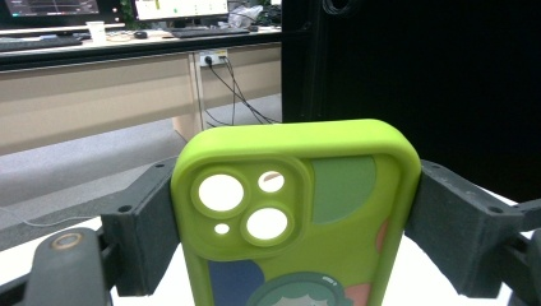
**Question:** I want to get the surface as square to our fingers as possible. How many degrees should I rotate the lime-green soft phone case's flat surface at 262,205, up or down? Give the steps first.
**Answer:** Normal (right, down, forward): (0.10, 0.37, -0.92)
Fingers: (0.00, -0.30, 0.95)
Result: turn it 4 degrees up

